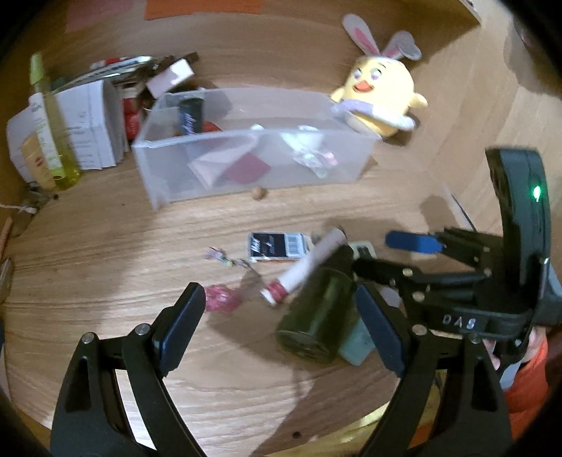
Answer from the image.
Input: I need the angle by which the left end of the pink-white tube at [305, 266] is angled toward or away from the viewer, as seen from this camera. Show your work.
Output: Ends: left [266, 300]; right [342, 231]
Axis, right to left (right, down, forward): [-0.74, 0.58, -0.35]
Result: Toward by 20°
